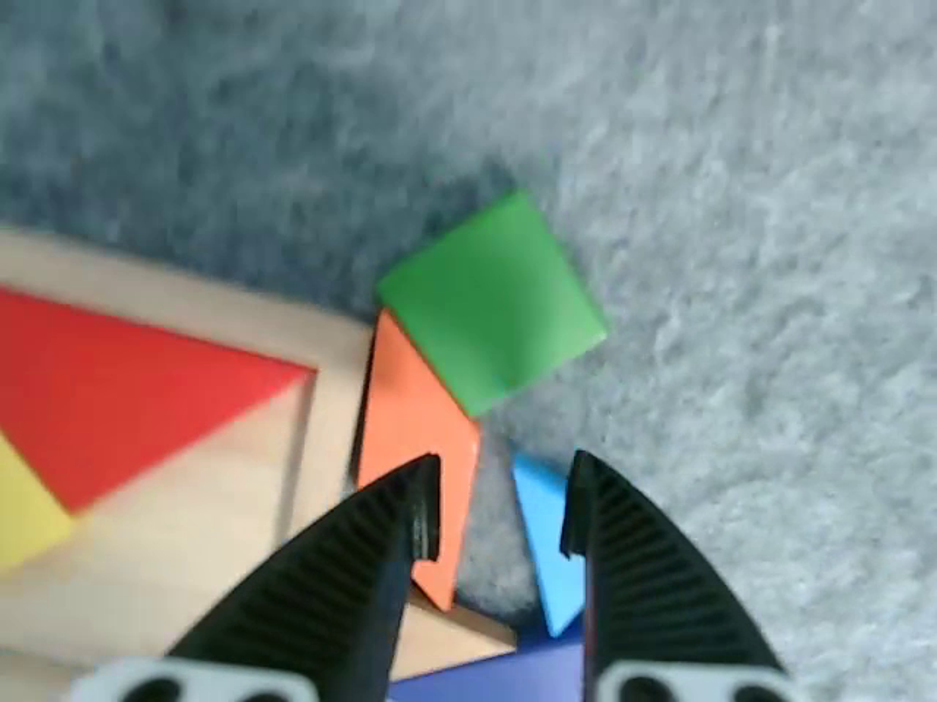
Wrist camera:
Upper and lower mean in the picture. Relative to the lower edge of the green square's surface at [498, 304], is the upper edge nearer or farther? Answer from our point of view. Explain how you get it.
Normal (right, down, forward): (-0.07, 0.29, -0.95)
Result: nearer

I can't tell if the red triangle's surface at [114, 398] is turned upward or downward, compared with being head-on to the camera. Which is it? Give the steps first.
Normal (right, down, forward): (-0.04, 0.27, -0.96)
Result: down

